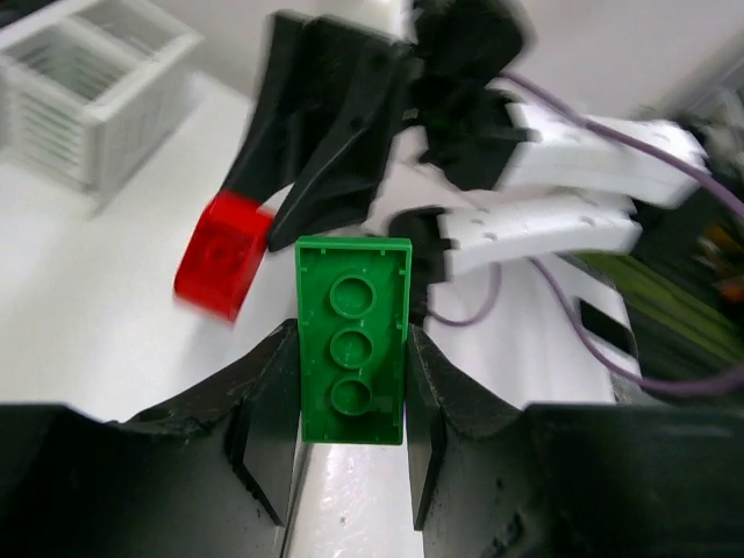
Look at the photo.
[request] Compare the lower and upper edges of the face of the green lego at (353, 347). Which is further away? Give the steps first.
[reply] Normal (right, down, forward): [0.05, 0.25, -0.97]
Result: The lower edge
